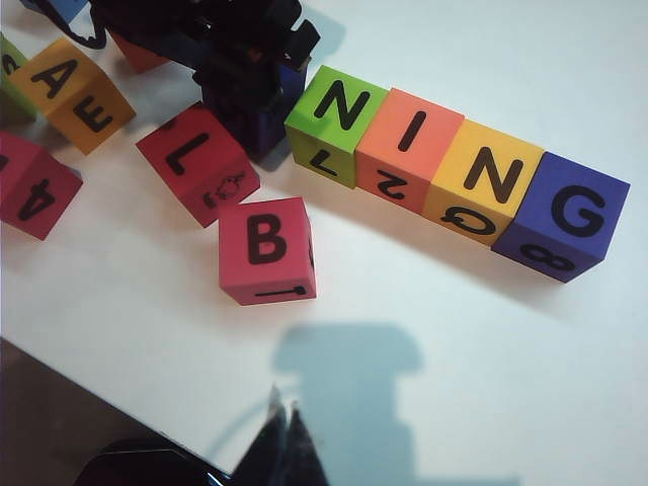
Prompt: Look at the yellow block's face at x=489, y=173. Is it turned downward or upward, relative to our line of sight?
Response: upward

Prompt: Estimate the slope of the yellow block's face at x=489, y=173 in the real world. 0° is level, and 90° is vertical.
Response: 1°

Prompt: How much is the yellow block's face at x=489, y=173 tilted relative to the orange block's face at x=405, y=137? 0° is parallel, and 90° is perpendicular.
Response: 0°

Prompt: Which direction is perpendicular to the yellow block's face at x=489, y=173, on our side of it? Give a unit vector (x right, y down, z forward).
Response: x=-0.08, y=-0.32, z=-0.94

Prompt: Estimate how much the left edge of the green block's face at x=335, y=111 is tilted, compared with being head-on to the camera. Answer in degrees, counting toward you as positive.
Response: -5

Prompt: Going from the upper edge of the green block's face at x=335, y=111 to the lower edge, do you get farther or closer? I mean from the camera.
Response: closer

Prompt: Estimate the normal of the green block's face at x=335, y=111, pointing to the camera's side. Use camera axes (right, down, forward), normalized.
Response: x=-0.09, y=-0.33, z=-0.94

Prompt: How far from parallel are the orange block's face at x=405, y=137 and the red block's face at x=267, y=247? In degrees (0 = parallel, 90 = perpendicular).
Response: 1°

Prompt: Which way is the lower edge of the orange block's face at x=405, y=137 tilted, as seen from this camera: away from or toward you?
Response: toward me

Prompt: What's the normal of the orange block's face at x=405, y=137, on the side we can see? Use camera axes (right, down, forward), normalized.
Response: x=-0.07, y=-0.32, z=-0.94

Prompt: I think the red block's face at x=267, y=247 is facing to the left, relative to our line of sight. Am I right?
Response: yep

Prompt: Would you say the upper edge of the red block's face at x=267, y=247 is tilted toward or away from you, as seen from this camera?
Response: away from me

